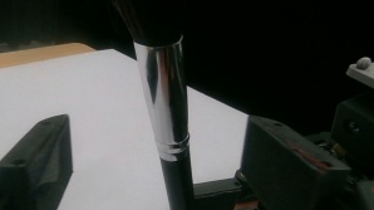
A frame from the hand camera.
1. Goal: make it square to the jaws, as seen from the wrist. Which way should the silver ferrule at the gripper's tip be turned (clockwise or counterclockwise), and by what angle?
turn it CW by 13 deg
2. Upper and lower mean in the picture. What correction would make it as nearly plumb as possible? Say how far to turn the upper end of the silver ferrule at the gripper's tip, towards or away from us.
turn it away from us by 15 deg
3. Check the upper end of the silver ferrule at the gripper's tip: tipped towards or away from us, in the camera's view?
towards
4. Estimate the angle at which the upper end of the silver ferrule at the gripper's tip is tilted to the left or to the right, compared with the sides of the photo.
left by 9 deg
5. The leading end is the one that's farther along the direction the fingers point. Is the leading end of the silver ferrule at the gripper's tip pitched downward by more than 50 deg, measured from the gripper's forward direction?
yes
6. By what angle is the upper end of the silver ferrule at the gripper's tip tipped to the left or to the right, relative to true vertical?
left by 22 deg
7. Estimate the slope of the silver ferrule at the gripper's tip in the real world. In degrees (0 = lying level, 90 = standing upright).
64 deg
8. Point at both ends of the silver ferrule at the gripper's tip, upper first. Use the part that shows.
[157, 39] and [176, 160]
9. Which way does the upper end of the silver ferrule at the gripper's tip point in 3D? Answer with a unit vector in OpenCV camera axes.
(-0.08, -0.78, -0.62)
